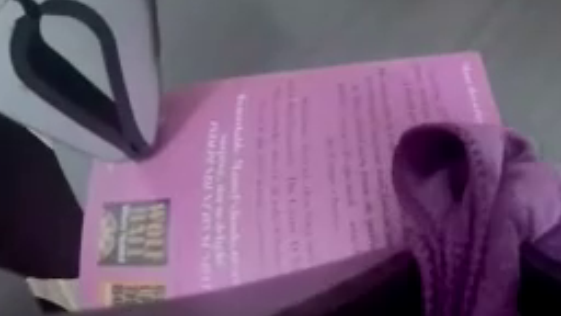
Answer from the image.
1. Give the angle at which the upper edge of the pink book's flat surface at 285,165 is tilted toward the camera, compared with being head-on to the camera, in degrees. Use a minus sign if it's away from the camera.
-20
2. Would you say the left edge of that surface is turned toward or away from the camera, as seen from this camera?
away from the camera
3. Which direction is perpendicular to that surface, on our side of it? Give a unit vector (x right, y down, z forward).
(-0.32, -0.34, -0.88)
